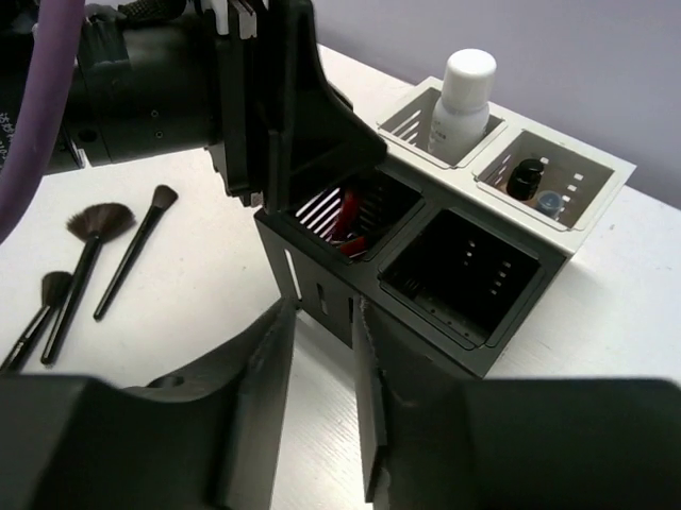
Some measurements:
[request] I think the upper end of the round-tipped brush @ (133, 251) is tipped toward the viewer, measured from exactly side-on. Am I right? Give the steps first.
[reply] Ends: upper (169, 187); lower (95, 320)
Axis, lower to upper (right, down, forward): (0.21, -0.82, 0.53)
Result: No.
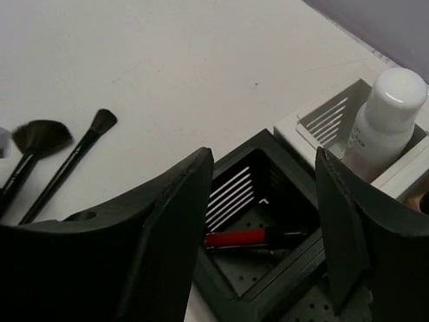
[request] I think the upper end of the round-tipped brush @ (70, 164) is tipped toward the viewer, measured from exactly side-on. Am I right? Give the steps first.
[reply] Ends: upper (111, 112); lower (22, 225)
Axis, lower to upper (right, down, forward): (0.44, -0.83, 0.34)
Result: No.
